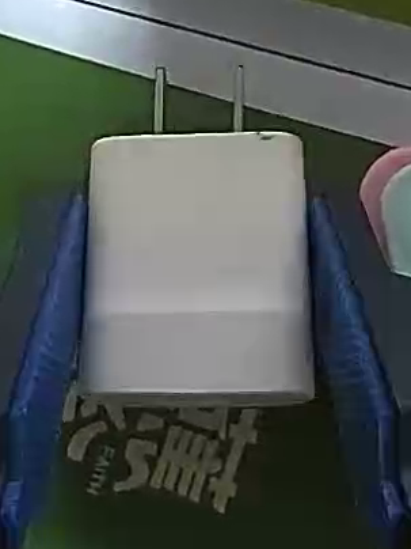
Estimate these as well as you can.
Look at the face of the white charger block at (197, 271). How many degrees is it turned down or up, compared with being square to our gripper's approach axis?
Up by 45°
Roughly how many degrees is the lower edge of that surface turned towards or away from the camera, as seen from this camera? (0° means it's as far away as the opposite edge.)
Towards by 12°
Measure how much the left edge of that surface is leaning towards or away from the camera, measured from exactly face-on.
Away by 5°
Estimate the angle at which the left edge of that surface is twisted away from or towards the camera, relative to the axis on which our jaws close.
Away by 6°
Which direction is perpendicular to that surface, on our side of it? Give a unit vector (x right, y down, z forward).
(-0.08, -0.20, -0.98)
